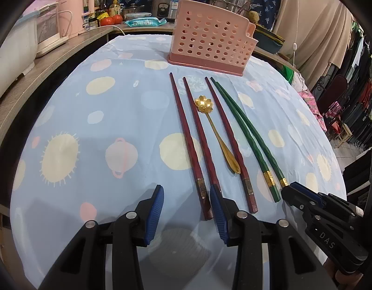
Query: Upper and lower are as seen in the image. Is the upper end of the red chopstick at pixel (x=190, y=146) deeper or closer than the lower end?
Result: deeper
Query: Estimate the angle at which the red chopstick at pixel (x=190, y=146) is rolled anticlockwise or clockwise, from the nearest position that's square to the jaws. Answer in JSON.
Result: {"direction": "anticlockwise", "degrees": 17}
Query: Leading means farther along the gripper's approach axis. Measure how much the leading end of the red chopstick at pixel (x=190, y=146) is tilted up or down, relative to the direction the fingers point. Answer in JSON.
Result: {"direction": "up", "degrees": 45}
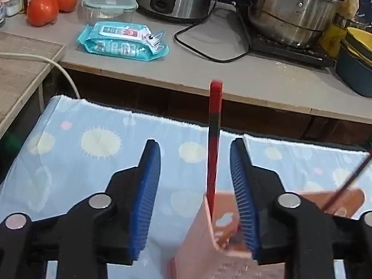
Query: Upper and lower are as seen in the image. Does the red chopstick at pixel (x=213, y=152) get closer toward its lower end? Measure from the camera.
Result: no
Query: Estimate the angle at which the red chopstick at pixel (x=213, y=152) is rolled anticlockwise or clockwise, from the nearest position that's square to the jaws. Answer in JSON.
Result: {"direction": "none", "degrees": 0}
